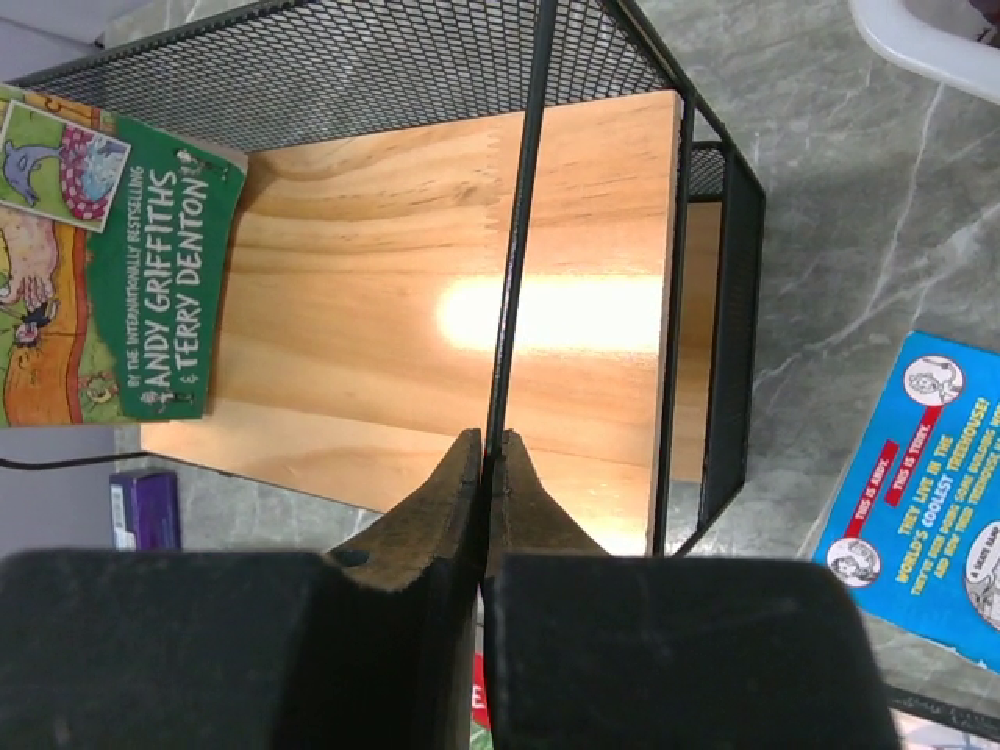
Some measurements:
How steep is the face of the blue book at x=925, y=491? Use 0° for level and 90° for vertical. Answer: 2°
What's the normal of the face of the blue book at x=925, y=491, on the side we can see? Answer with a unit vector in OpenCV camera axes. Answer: (-0.51, 0.01, -0.86)
